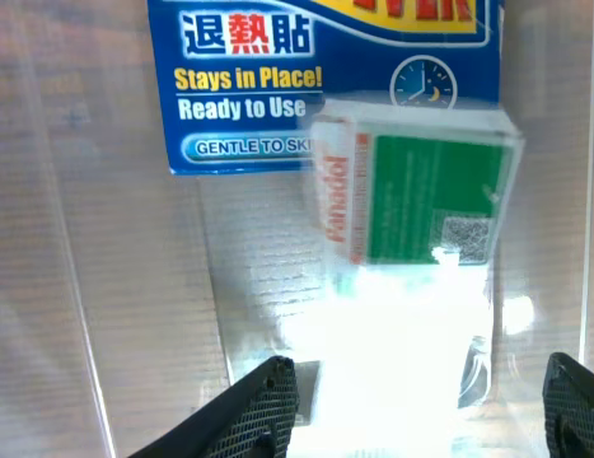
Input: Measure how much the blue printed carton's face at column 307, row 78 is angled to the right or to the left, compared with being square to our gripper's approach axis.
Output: To the right by 7°.
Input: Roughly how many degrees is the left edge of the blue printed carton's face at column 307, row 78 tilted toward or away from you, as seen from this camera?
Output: Away from me by 7°.
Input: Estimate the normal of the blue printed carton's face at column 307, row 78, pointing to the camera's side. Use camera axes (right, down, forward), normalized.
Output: x=-0.14, y=0.22, z=-0.97
